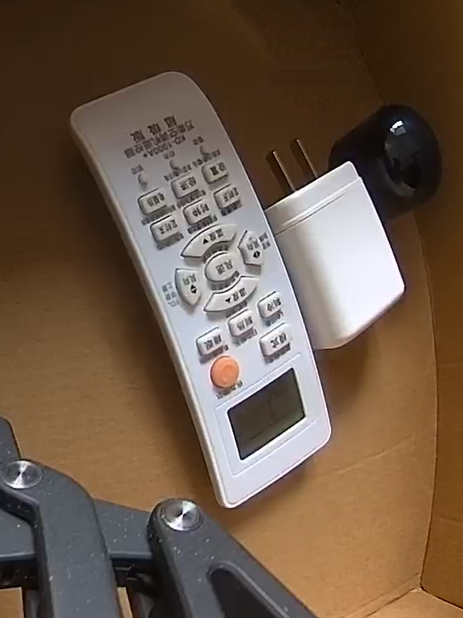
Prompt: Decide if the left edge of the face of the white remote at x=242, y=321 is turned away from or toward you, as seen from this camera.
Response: Toward.

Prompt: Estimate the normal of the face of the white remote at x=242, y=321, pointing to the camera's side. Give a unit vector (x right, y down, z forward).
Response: [0.48, 0.01, -0.88]

